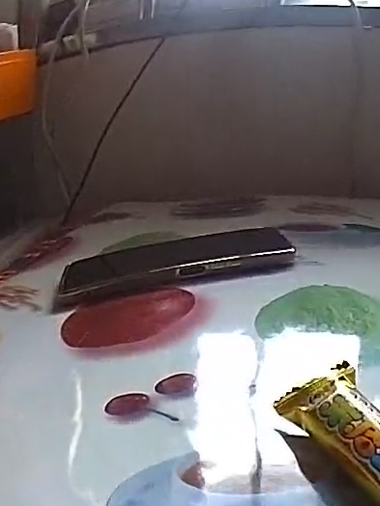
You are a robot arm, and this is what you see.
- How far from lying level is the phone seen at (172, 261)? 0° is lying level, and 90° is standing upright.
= 0 deg.
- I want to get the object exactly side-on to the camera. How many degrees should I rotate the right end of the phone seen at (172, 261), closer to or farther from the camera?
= Turn it 4 deg closer to the camera.
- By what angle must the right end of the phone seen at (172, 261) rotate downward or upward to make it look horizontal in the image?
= Turn it 11 deg down.
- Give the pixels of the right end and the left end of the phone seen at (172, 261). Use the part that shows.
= (296, 242) and (52, 291)
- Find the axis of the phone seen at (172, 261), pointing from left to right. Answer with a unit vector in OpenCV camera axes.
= [0.99, -0.13, 0.10]
